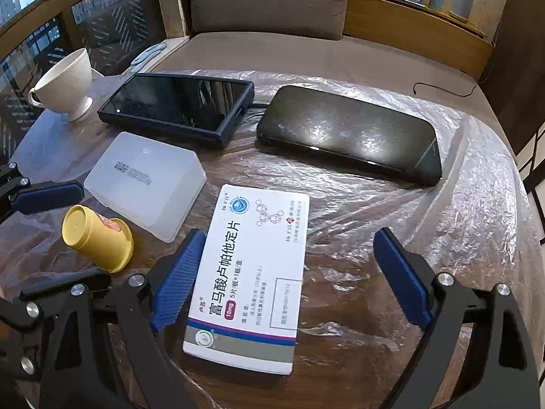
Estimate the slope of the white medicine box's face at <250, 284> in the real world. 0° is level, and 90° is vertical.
4°
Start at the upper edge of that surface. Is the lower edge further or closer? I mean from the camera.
closer
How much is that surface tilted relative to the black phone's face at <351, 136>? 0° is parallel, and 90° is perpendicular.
4°
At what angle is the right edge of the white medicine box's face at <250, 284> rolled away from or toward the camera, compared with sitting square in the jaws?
away by 3°
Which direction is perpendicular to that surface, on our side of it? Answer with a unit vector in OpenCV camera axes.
x=-0.01, y=-0.52, z=-0.86
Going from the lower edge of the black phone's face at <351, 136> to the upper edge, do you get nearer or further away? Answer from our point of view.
further away
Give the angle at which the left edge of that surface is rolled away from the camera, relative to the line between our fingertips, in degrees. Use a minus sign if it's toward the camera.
-2
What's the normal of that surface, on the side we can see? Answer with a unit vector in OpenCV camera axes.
x=-0.03, y=-0.46, z=-0.89
